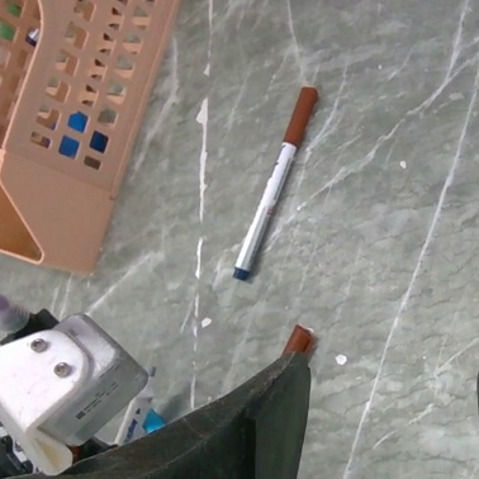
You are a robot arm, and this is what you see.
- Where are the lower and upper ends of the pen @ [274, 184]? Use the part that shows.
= [237, 279] and [312, 87]
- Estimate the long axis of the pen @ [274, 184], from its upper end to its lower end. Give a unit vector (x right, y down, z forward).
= x=-0.36, y=0.93, z=-0.02
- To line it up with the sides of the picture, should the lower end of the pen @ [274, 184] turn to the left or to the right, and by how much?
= Turn it 21 degrees right
